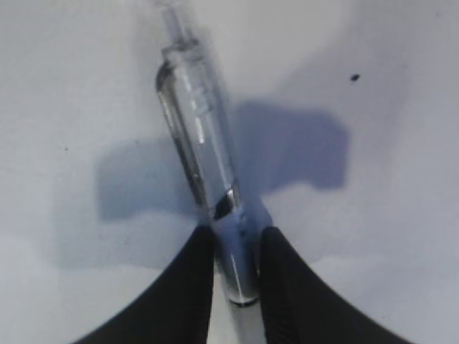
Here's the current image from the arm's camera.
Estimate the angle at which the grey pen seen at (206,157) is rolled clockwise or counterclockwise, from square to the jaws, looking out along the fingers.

15° CCW

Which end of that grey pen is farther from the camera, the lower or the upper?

Lower

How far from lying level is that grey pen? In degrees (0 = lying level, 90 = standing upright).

1°

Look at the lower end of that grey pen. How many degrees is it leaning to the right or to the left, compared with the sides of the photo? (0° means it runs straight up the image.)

16° right

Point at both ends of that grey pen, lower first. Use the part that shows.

(249,304) and (161,6)

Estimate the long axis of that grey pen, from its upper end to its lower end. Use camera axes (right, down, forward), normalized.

[0.25, 0.91, 0.32]

